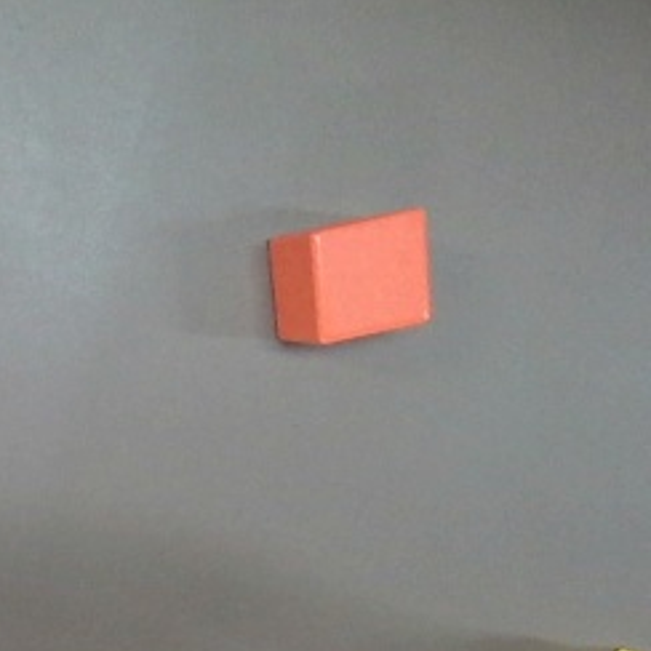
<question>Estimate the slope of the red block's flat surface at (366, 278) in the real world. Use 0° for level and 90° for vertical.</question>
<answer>5°.</answer>
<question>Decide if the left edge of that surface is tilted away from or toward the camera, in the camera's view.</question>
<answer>Toward.</answer>
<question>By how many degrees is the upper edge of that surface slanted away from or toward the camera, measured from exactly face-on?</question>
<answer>5° toward.</answer>
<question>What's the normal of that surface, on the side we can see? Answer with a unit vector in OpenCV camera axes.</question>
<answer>x=0.37, y=0.12, z=-0.92</answer>
